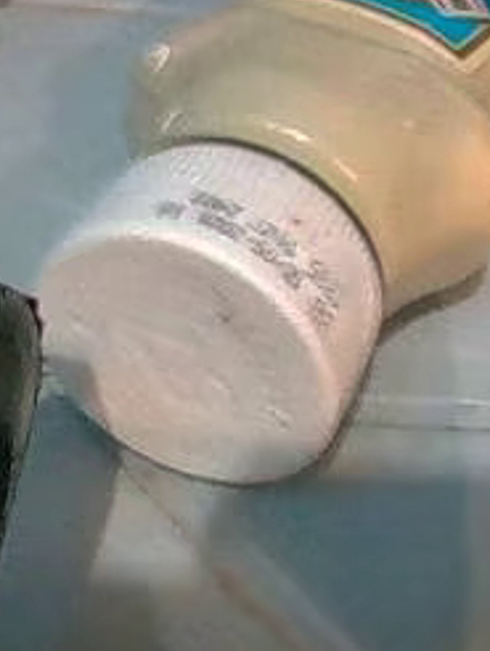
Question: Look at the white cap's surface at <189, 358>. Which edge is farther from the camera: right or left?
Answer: The left edge

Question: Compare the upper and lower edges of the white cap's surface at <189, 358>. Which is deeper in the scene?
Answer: The lower edge

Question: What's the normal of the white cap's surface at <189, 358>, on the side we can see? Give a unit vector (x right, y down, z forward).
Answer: (-0.34, 0.53, -0.78)

